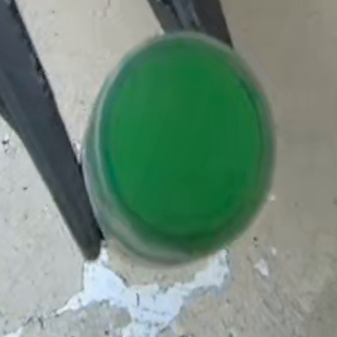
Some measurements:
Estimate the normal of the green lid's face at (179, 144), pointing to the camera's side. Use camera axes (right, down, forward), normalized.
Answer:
[0.09, -0.10, -0.99]
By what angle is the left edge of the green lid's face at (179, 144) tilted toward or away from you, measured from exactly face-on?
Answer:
6 deg toward
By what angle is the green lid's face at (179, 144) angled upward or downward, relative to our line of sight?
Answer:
7 deg up
